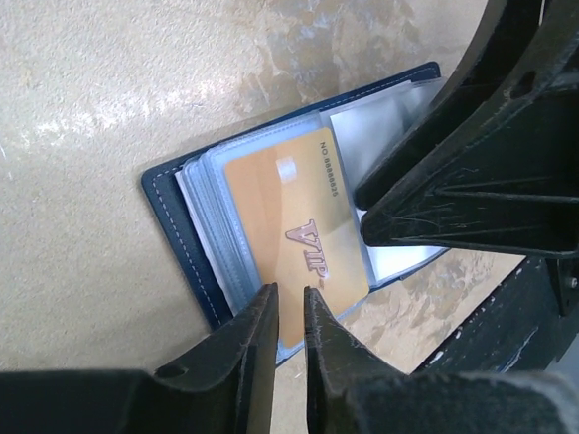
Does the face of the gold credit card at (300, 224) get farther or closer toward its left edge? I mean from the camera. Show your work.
Normal (right, down, forward): (0.55, 0.07, -0.83)
Result: Closer.
